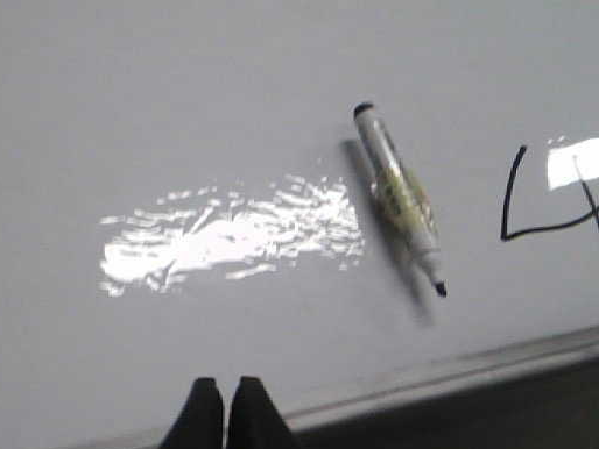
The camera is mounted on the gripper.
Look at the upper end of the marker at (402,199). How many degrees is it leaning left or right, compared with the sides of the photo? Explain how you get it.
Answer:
Ends: upper (359,104); lower (447,295)
Result: 25 degrees left
